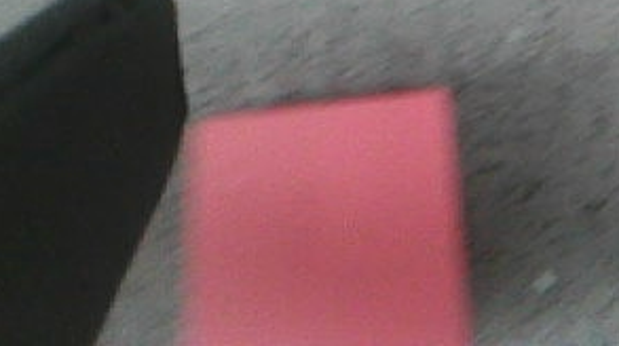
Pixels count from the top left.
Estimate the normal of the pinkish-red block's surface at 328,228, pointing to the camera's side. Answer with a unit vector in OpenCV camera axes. (-0.04, -0.15, -0.99)
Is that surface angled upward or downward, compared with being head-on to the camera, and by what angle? up by 6 deg
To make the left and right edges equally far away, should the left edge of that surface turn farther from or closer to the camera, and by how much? turn it closer to the camera by 2 deg
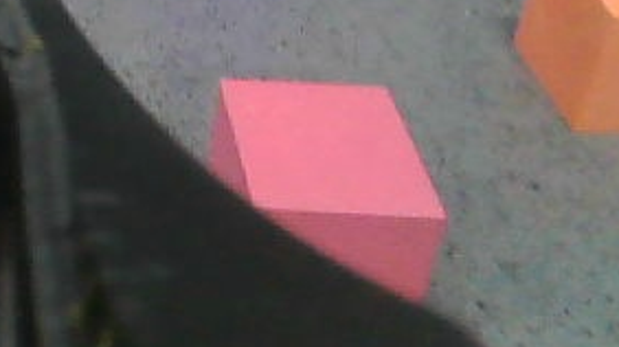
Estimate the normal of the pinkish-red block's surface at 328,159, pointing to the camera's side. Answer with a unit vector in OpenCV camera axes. (0.19, -0.71, -0.68)
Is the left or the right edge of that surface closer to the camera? left
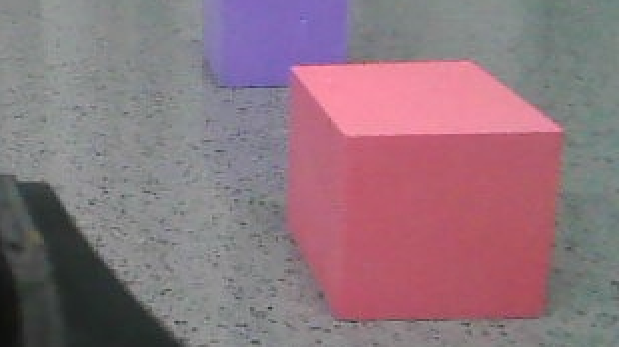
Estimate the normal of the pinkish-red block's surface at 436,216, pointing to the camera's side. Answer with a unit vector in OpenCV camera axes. (0.23, 0.42, -0.88)
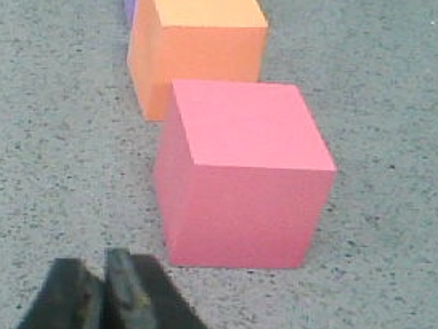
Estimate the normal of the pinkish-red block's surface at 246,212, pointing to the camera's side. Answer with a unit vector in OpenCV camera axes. (0.18, 0.65, -0.74)
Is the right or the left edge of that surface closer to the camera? left
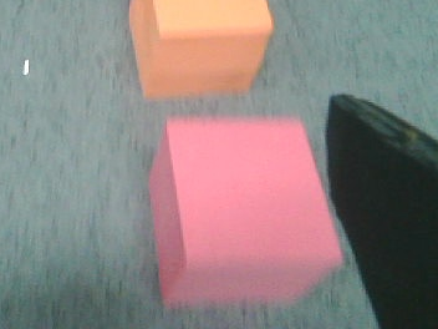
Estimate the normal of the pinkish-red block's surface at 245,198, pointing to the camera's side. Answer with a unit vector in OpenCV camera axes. (0.22, -0.43, -0.88)
